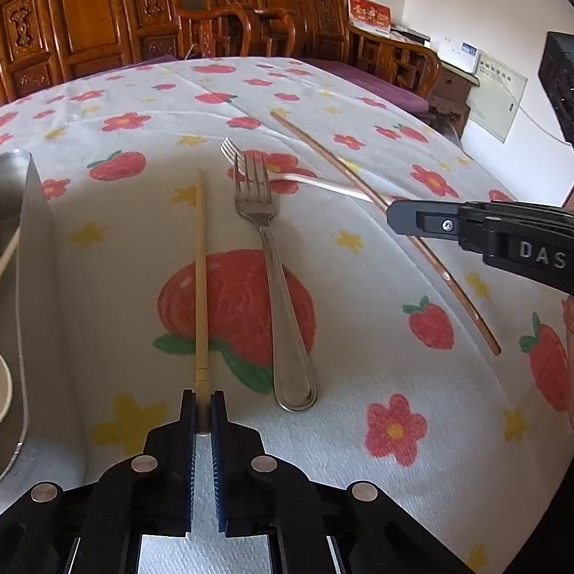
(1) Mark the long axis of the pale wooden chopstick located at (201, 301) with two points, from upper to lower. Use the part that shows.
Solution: (200, 168) and (202, 433)
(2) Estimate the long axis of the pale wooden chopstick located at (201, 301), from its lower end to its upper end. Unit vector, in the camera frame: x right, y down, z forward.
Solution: x=-0.16, y=-0.77, z=0.62
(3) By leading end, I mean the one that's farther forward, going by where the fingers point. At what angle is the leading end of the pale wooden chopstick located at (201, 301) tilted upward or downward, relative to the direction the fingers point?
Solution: up by 41°
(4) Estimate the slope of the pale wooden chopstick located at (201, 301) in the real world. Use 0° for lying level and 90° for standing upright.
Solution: 1°
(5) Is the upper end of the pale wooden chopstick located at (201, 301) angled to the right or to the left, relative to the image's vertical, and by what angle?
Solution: left by 1°
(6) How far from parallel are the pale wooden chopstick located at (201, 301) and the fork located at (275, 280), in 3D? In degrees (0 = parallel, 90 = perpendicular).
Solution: 2°
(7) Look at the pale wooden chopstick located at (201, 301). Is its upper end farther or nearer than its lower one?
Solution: farther
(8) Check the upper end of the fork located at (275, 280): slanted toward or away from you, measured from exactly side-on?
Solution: away
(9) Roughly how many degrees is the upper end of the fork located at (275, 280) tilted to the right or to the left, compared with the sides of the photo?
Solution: left by 13°
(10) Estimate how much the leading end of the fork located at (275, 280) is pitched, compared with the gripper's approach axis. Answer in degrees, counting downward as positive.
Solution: -42
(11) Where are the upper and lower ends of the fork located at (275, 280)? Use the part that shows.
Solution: (240, 153) and (300, 410)
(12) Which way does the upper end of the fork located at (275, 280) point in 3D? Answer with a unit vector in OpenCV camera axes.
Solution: x=-0.20, y=-0.78, z=0.59
